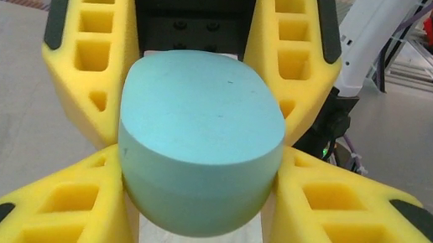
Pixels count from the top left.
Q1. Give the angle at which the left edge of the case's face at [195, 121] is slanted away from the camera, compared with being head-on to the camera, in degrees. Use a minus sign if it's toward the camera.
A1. -6

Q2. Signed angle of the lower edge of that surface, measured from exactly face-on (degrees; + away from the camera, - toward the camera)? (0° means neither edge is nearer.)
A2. -47

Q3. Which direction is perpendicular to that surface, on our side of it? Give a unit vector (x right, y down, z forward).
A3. (0.11, -0.73, -0.67)

